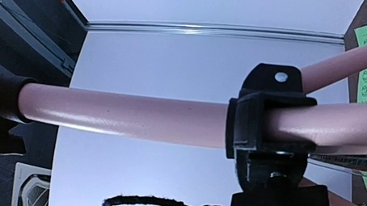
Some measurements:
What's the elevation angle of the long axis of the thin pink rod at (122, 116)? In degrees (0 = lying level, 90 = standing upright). 89°
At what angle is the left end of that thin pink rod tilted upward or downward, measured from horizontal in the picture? 8° up
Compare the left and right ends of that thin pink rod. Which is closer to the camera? right
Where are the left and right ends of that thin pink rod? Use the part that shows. (18, 100) and (225, 127)
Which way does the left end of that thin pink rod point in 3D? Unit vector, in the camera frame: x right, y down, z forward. (-0.96, -0.08, 0.27)
